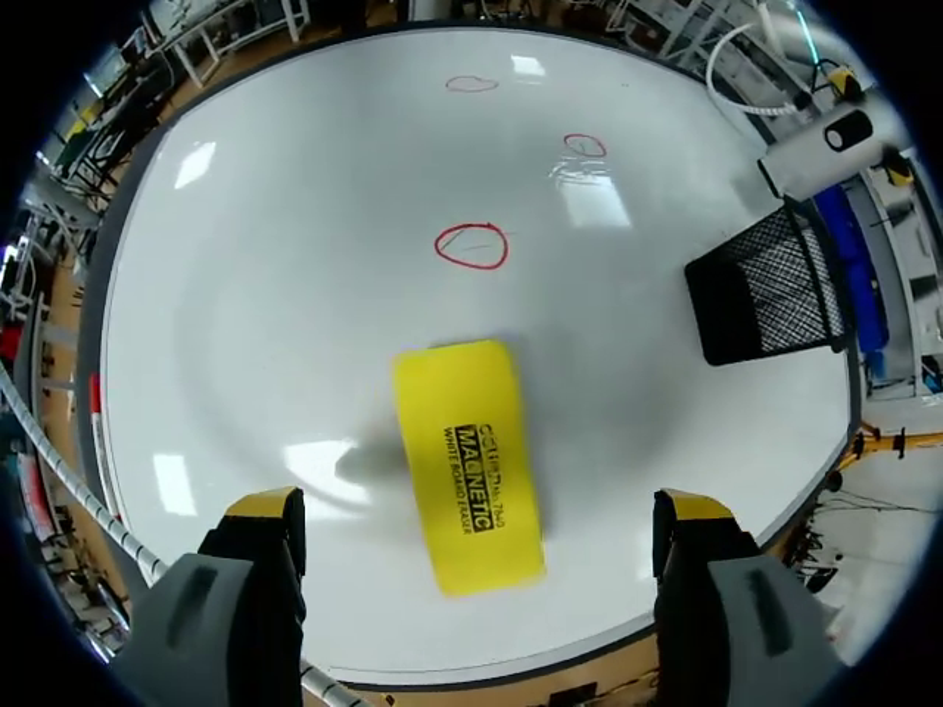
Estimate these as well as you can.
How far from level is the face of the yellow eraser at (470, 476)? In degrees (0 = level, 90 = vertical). 1 deg
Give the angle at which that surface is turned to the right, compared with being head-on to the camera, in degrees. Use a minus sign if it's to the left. 4
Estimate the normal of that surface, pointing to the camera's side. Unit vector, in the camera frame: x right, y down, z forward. [0.08, -0.17, -0.98]
